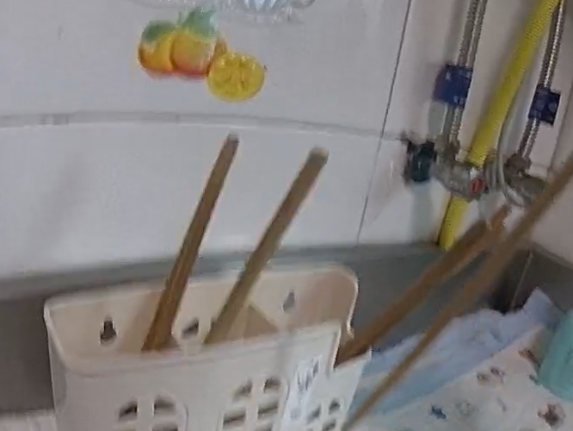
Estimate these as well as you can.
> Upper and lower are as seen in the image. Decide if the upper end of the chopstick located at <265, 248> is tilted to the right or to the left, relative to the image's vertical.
Right
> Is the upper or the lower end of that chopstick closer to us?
Upper
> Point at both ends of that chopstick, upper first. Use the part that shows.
<322, 149> and <210, 347>
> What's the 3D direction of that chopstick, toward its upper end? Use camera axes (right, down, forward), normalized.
(0.48, -0.85, -0.21)
